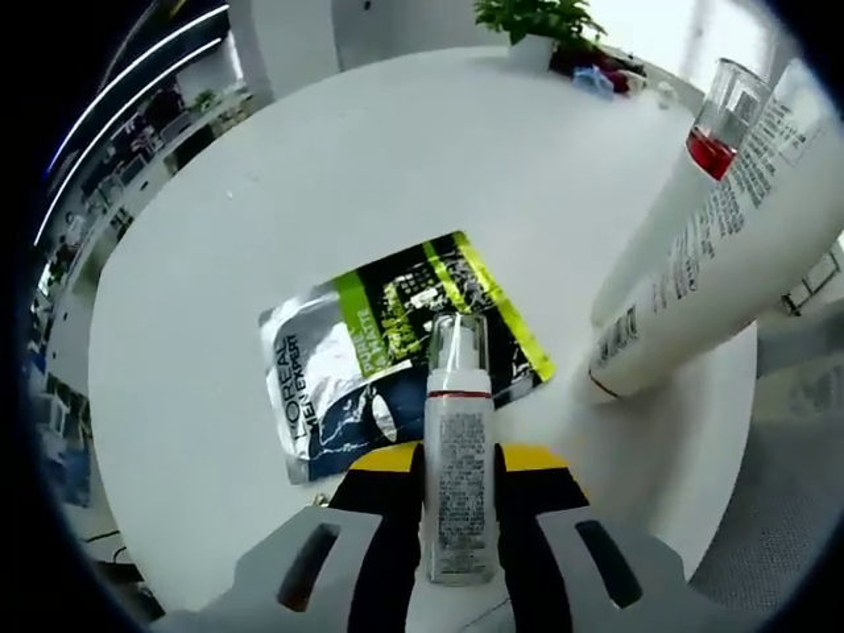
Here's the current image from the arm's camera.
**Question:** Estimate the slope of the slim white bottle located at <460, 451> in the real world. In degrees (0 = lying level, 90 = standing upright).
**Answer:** 13°

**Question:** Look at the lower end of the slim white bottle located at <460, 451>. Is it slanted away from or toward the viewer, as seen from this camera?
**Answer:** toward

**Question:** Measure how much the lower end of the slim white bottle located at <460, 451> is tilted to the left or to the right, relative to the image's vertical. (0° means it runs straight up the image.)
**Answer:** 0°

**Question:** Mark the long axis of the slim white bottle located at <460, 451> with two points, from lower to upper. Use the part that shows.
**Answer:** <460, 584> and <458, 314>

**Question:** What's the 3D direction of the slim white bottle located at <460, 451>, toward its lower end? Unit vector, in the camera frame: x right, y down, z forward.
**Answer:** (-0.07, 0.75, -0.65)

